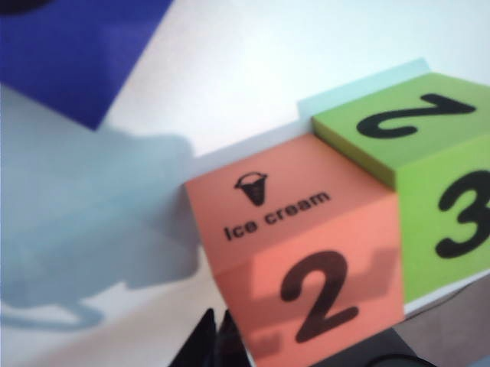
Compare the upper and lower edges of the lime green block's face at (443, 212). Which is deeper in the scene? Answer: Lower.
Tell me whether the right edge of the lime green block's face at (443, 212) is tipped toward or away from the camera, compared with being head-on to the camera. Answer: Away.
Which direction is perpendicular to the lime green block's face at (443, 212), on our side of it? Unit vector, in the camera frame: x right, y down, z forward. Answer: x=0.24, y=0.44, z=-0.86
